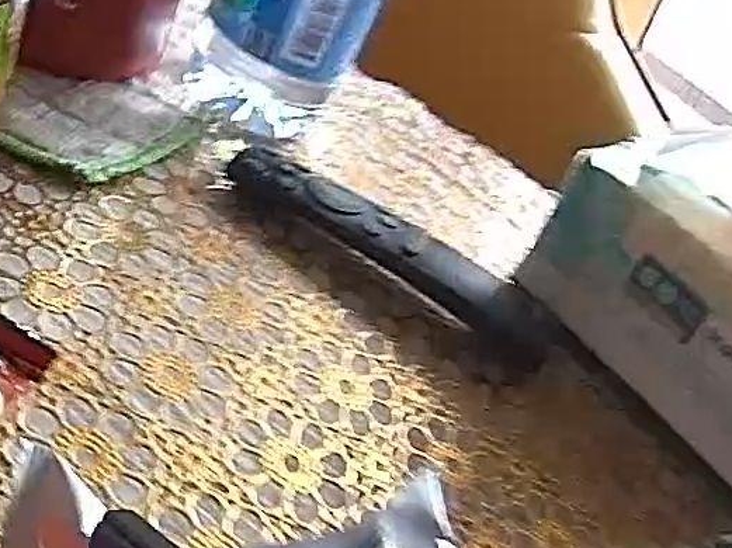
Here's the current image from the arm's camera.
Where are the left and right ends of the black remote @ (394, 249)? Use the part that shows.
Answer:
(230, 157) and (552, 347)
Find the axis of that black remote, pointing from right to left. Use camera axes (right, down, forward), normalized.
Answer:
[-0.87, -0.49, 0.01]
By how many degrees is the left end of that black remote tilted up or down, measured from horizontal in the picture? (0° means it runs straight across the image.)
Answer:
up by 31 degrees
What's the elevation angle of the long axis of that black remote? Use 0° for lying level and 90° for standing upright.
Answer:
2 degrees
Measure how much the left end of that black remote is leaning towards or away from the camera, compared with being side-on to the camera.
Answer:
0 degrees
